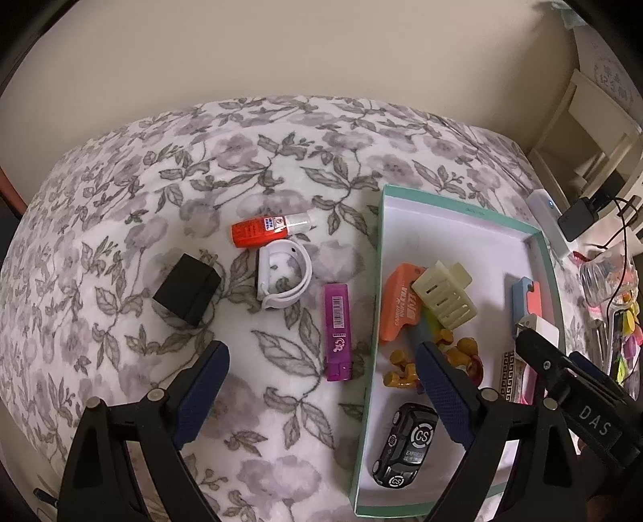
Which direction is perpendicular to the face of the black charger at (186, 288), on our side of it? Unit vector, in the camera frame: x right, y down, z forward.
x=0.07, y=-0.49, z=-0.87

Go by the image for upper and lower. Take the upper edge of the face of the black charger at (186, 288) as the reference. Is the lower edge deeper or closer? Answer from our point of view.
closer

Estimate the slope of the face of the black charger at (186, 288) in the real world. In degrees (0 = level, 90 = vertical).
3 deg

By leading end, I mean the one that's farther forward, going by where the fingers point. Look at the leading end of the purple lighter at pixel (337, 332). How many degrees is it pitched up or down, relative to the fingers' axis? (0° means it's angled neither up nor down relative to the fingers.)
50 deg up

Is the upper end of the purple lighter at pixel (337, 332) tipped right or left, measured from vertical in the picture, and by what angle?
3 deg left

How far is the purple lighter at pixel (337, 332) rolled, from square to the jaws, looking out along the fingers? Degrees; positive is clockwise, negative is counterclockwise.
-3

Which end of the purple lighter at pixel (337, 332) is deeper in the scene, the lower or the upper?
upper

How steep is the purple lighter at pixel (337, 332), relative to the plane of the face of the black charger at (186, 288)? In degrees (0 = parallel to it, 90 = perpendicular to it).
1 deg

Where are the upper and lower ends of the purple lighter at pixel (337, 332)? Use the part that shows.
(334, 282) and (340, 381)

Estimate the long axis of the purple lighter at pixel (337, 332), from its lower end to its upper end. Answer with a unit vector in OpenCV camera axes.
x=-0.04, y=-0.88, z=0.46

